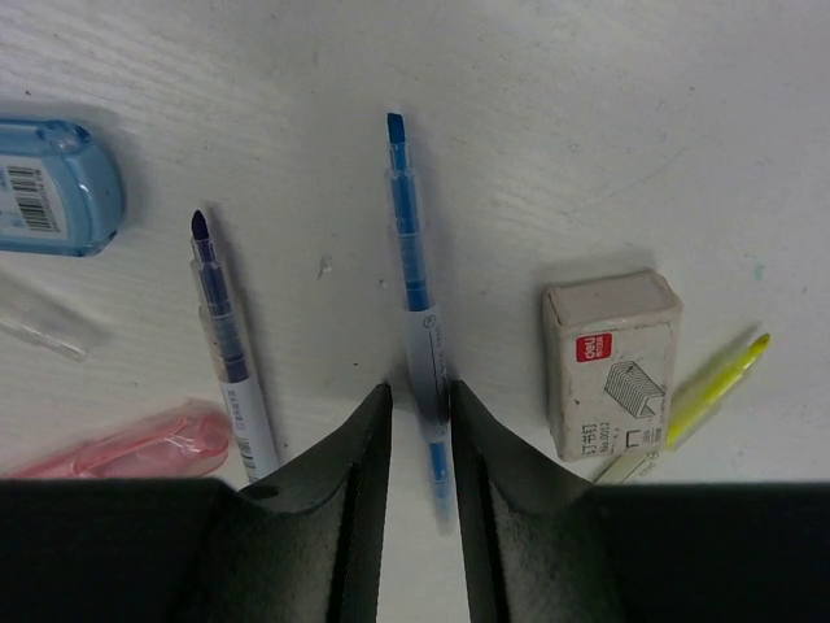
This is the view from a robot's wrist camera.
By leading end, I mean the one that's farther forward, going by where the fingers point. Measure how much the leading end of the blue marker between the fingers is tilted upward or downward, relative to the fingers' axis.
74 deg up
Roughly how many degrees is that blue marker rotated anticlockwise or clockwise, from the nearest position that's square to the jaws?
6 deg anticlockwise
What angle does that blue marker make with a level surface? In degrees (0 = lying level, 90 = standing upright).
2 deg
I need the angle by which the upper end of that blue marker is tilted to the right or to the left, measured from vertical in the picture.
8 deg left
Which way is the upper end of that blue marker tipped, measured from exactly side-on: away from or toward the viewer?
toward
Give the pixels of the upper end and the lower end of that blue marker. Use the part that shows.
<393, 113> and <448, 516>
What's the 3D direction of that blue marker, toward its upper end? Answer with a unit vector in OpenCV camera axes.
(-0.12, -0.83, -0.55)
